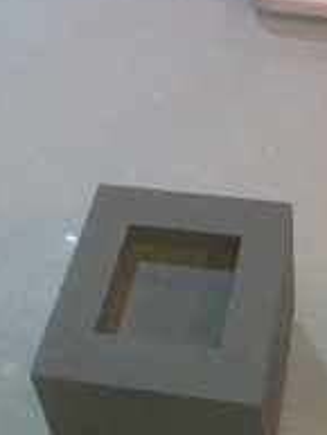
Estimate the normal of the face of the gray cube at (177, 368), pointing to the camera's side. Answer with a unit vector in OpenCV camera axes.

(-0.11, -0.59, -0.80)

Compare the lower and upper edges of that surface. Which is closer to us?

The lower edge.

